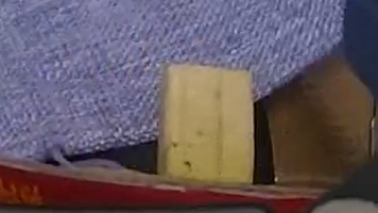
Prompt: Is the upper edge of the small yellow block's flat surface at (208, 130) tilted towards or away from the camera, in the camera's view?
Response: Away from the camera.

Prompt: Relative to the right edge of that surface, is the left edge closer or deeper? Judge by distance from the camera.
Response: Closer.

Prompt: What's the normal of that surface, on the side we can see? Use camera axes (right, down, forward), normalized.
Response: x=0.11, y=-0.58, z=-0.80

